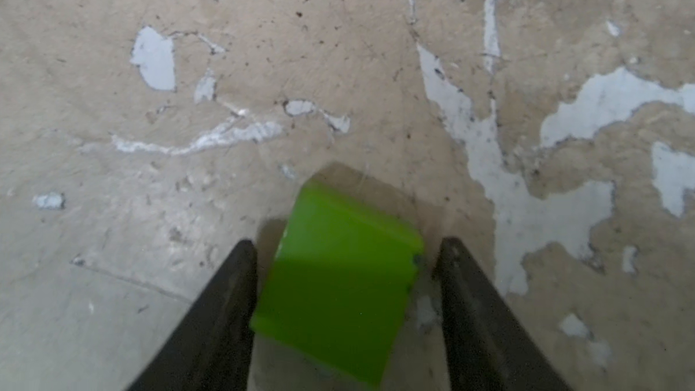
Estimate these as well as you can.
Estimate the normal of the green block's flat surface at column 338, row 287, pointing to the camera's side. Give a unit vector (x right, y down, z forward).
[-0.02, 0.22, -0.98]
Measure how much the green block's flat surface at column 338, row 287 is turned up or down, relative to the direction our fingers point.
up by 34 deg
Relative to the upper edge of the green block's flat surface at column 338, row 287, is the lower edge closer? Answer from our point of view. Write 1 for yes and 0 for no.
0
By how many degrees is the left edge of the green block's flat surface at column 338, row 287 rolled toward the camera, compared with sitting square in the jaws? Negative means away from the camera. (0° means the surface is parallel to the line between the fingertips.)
-2
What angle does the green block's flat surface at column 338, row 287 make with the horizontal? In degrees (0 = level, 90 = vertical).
2 deg
